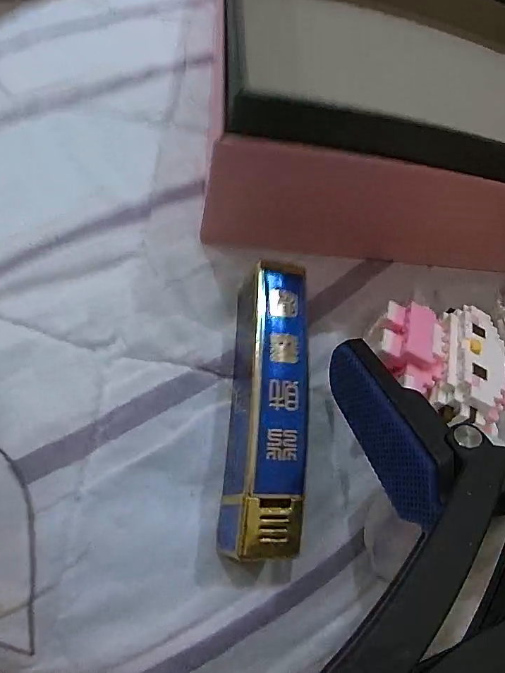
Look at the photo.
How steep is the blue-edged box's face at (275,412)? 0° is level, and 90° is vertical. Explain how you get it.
Normal (right, down, forward): [0.28, -0.36, -0.89]
Up: [0.21, -0.36, -0.91]
Result: 4°
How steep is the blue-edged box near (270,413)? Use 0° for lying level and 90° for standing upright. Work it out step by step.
Ends: lower (256,561); upper (272,262)
Axis, upper to lower (right, down, forward): [-0.02, 0.92, -0.39]
Up: [0.21, -0.36, -0.91]
Result: 1°
